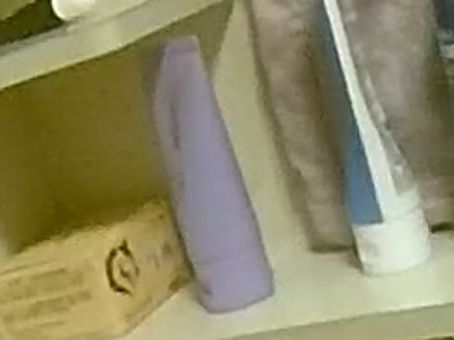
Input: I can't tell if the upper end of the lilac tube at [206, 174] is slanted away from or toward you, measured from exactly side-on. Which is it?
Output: toward
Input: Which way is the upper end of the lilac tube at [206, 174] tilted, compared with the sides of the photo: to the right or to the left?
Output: left
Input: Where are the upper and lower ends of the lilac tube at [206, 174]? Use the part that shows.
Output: [168, 42] and [245, 306]
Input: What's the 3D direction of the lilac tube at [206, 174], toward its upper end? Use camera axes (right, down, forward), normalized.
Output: (-0.29, -0.94, -0.15)
